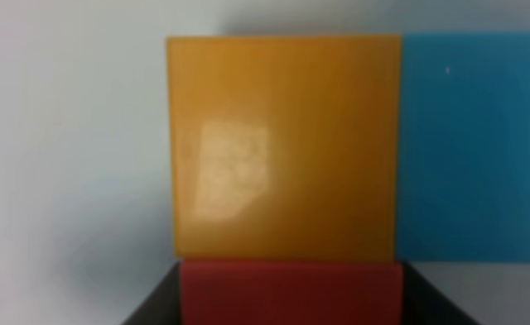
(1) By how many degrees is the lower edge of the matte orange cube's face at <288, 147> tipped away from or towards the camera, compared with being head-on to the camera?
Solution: Away by 11°.
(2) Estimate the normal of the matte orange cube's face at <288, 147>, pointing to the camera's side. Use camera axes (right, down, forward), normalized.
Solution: (-0.03, 0.21, -0.98)
